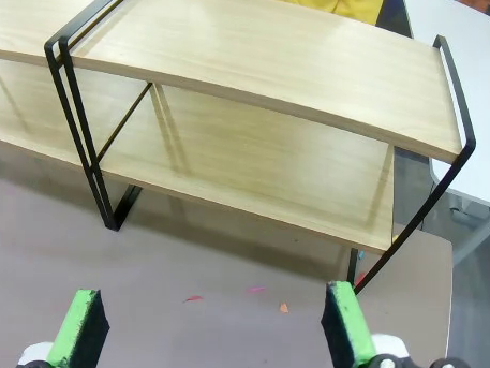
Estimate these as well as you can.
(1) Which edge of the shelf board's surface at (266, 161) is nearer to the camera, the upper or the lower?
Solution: Lower.
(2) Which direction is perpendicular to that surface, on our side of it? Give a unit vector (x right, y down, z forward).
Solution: [0.10, -0.61, -0.79]
